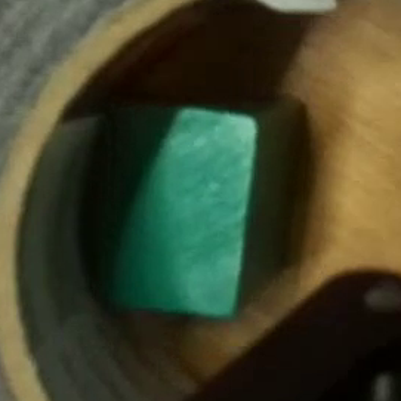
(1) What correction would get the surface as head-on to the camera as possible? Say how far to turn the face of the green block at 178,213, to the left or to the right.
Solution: turn it 17° right
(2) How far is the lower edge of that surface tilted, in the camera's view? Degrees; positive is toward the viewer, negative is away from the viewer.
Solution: -9
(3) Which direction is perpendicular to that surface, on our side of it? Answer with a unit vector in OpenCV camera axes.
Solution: x=-0.27, y=0.14, z=-0.95
